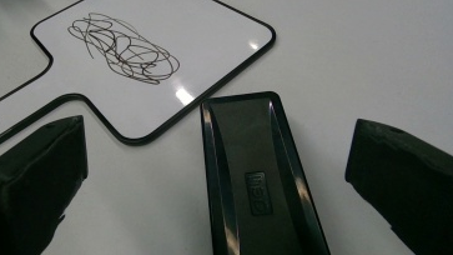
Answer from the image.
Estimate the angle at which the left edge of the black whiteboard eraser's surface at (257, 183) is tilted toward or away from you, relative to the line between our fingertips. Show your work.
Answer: Normal (right, down, forward): [0.00, -0.53, -0.85]
Line between the fingertips: [0.99, 0.00, 0.15]
Result: 7° away
